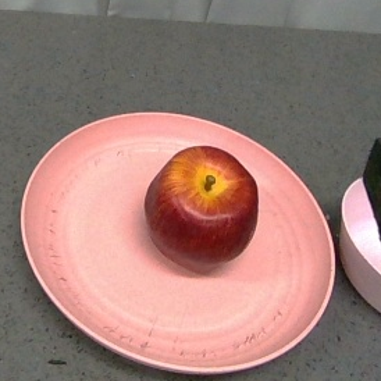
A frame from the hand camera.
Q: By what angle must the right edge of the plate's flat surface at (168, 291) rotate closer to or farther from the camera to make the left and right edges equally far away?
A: turn it 10° closer to the camera
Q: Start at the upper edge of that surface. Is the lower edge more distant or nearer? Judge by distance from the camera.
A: nearer
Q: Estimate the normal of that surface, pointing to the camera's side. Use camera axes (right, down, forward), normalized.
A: x=0.17, y=-0.66, z=-0.74
